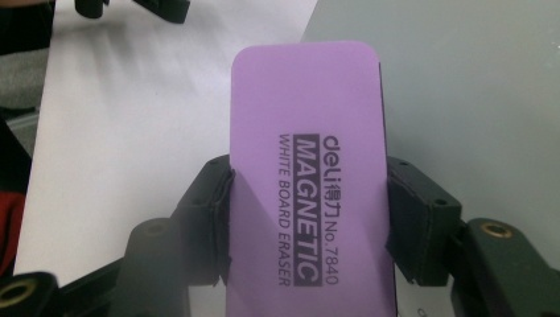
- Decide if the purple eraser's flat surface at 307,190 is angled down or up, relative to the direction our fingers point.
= Up.
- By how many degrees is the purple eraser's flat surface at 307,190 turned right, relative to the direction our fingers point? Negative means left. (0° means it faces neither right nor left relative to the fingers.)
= -6
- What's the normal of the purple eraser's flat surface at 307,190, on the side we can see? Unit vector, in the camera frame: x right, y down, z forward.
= x=-0.09, y=-0.15, z=-0.99
